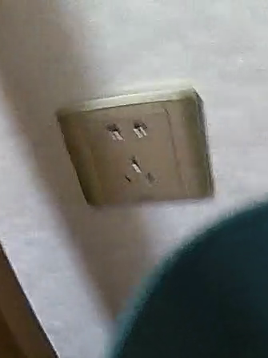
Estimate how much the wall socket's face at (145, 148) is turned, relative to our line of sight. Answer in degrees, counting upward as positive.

-38

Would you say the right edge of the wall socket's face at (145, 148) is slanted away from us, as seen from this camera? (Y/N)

N

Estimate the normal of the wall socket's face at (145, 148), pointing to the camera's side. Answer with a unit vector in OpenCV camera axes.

[-0.14, 0.65, -0.75]

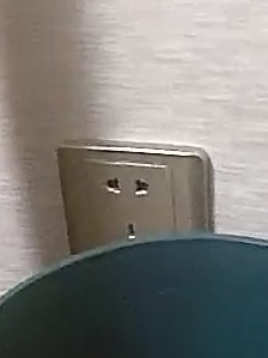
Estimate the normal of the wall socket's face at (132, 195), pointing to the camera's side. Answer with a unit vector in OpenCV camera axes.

[-0.34, 0.49, -0.80]

